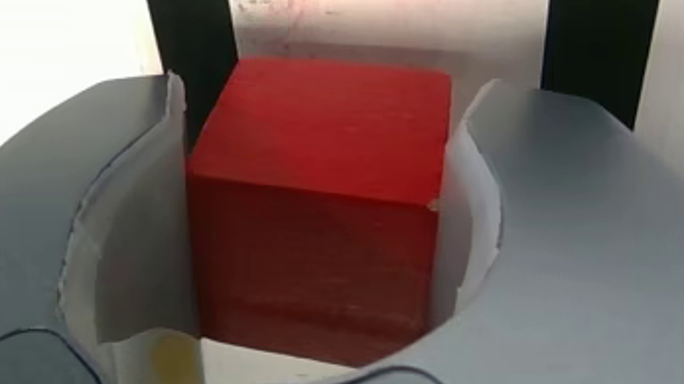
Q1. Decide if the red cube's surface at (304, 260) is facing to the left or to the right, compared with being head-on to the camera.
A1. left

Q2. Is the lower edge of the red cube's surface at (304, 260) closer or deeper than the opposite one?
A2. deeper

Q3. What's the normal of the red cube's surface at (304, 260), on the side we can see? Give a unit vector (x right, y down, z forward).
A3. x=-0.15, y=0.53, z=-0.83

